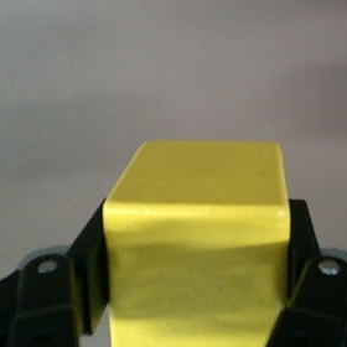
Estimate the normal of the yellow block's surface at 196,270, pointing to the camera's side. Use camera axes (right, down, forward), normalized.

x=-0.17, y=0.44, z=-0.88

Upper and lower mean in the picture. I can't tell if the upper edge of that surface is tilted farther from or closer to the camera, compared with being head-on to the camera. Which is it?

Closer to the camera

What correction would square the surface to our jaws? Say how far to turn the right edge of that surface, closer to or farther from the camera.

Turn it 3 deg farther from the camera

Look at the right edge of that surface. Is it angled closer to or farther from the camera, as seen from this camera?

Closer to the camera

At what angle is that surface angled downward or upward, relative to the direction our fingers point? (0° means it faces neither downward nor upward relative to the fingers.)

5 deg downward

